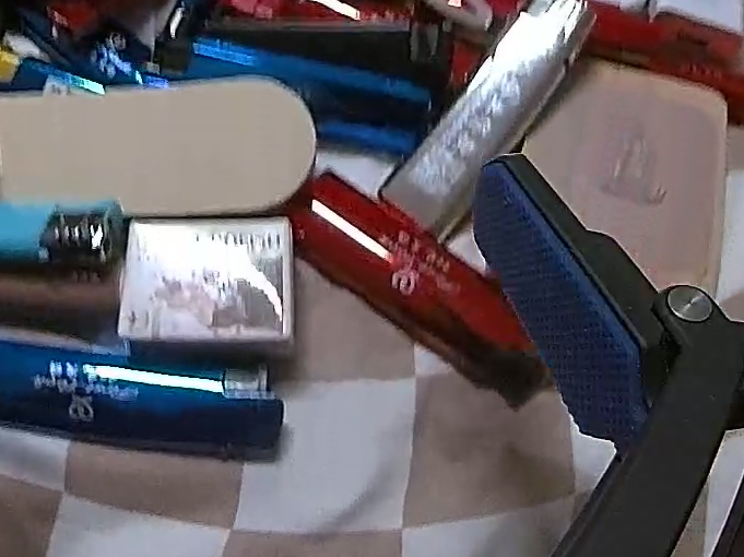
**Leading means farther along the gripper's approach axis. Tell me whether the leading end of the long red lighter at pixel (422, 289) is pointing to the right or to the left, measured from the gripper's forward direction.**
to the left

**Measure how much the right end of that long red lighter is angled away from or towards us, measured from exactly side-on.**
towards us by 4 deg

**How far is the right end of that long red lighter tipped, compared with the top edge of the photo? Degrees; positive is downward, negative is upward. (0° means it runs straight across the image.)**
38

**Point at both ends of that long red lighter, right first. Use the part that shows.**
(545, 383) and (300, 190)

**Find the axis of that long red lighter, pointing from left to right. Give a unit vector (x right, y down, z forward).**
x=0.75, y=0.64, z=-0.14

